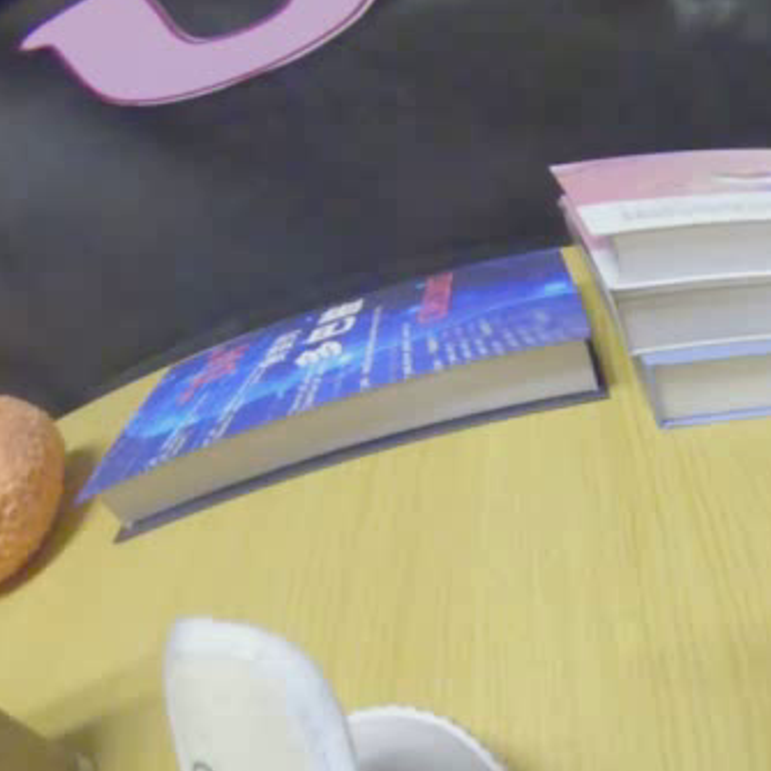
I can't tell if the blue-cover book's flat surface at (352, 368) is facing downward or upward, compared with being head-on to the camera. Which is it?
Up

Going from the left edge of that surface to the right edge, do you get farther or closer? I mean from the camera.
Closer

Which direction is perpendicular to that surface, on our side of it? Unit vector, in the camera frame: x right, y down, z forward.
(-0.37, -0.84, -0.40)

